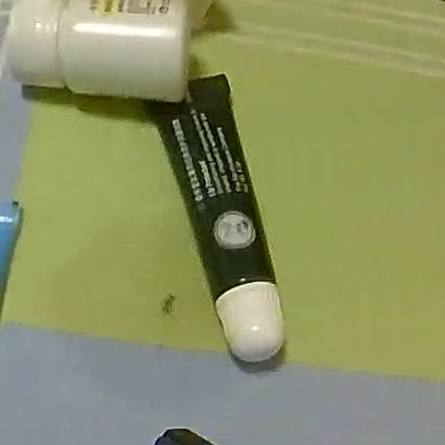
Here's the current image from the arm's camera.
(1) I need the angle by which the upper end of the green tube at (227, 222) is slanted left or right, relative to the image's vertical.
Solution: left by 15°
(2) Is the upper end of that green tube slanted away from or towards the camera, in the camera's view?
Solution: away
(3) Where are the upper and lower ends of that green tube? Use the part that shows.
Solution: (184, 82) and (262, 364)
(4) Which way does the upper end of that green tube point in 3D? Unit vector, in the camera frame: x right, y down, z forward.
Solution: [-0.23, -0.82, 0.52]
